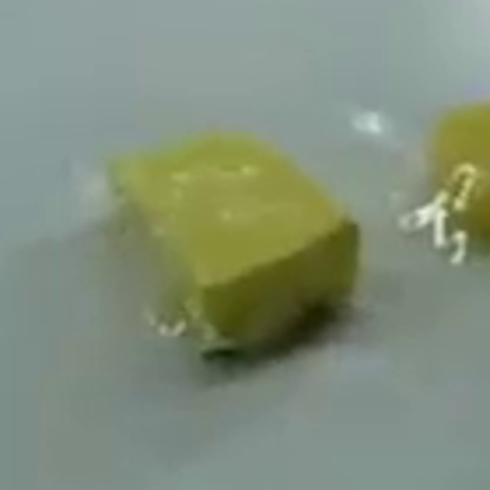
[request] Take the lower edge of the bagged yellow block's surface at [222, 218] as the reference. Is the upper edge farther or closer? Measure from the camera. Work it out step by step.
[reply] Normal (right, down, forward): (0.08, -0.77, -0.64)
Result: farther
